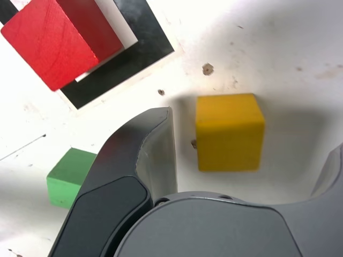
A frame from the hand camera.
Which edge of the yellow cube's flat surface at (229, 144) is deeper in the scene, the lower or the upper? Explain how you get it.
Normal (right, down, forward): x=-0.13, y=0.51, z=-0.85
Result: Lower
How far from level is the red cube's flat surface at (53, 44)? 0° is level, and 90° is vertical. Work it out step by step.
Normal (right, down, forward): x=-0.11, y=0.54, z=-0.84
Up: x=-0.12, y=0.53, z=-0.84
Result: 1 deg
